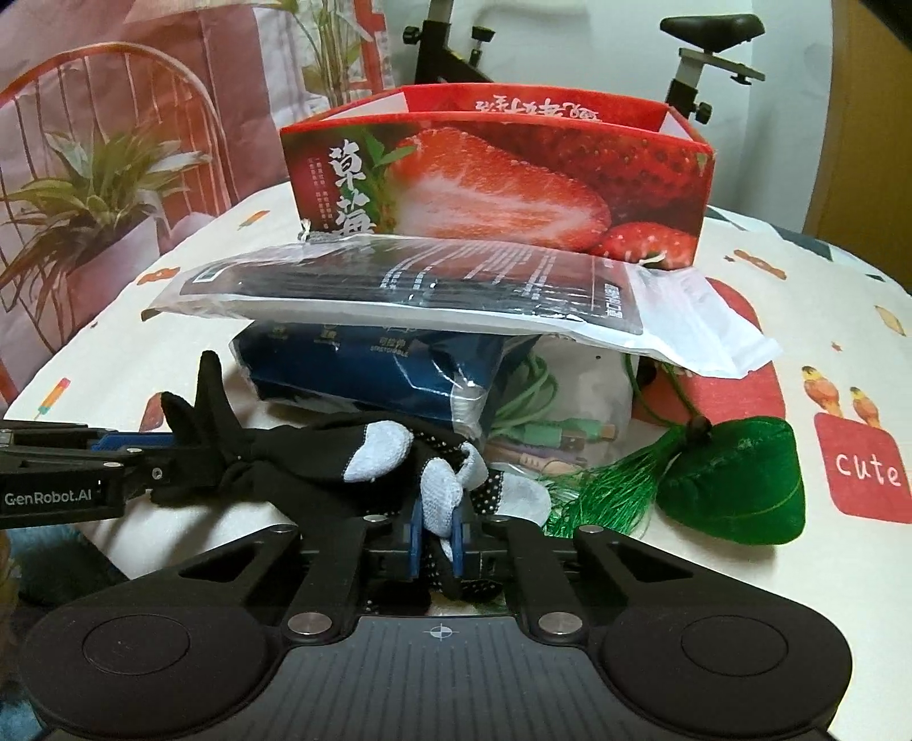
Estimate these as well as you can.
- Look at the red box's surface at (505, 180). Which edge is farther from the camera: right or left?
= left
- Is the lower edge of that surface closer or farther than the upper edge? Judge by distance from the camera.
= farther
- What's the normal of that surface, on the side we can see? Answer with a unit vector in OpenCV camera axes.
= [-0.35, 0.65, -0.67]
